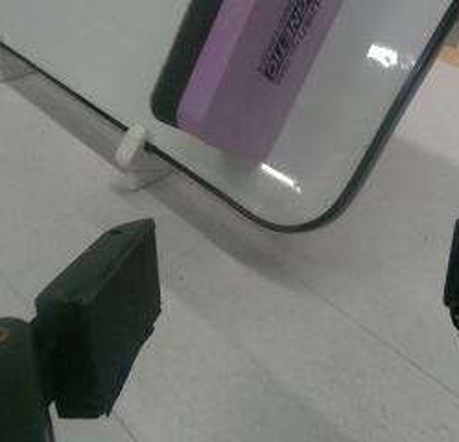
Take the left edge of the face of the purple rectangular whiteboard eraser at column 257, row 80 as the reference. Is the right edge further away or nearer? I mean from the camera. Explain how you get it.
Normal (right, down, forward): (0.70, 0.46, -0.55)
Result: further away

